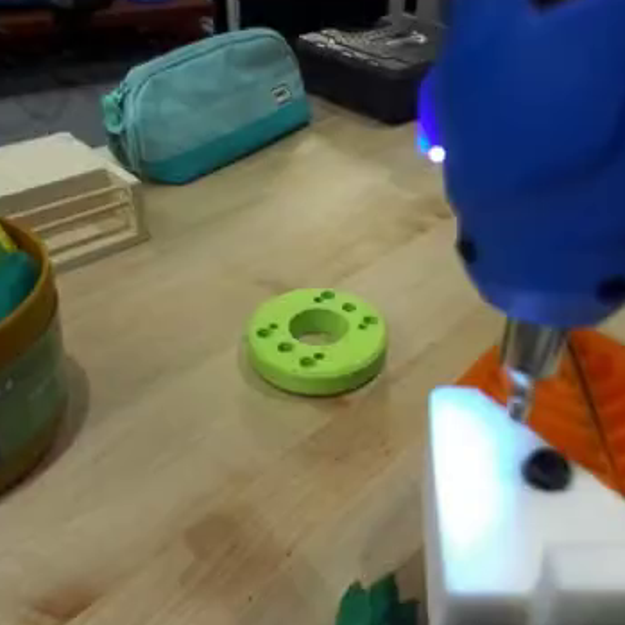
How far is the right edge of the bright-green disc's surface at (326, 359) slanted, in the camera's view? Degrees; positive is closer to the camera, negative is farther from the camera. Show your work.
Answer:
Normal (right, down, forward): (0.01, -0.78, -0.62)
Result: -1
